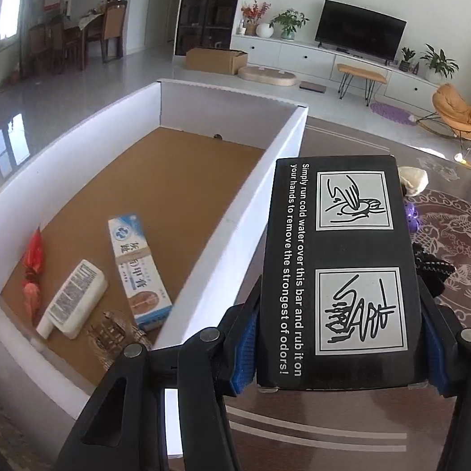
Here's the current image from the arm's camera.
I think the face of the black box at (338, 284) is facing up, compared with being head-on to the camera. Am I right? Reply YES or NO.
YES
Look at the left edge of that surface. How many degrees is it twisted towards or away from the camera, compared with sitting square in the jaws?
away by 1 degree
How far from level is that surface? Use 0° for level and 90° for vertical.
22 degrees
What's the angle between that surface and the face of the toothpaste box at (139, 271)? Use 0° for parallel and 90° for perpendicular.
27 degrees
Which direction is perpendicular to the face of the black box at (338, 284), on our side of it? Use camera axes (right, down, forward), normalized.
x=-0.31, y=-0.48, z=-0.82
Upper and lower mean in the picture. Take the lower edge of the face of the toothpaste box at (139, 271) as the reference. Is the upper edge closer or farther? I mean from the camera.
farther
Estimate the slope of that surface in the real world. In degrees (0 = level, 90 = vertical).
6 degrees
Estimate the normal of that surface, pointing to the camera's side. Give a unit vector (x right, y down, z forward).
x=0.11, y=-0.66, z=-0.74
